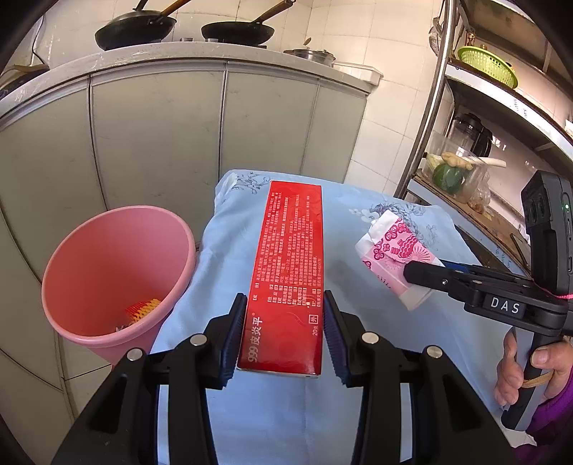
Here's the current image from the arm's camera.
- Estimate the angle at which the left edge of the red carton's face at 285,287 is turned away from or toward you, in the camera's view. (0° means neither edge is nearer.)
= 4 deg toward.
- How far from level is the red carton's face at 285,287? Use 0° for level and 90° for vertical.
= 15 deg.
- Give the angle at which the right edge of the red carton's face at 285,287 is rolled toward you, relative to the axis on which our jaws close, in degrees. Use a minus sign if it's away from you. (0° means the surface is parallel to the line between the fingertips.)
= -3
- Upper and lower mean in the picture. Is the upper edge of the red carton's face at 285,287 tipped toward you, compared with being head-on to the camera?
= No.
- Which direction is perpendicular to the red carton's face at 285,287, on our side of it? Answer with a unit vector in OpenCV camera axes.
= [0.07, -0.62, -0.78]
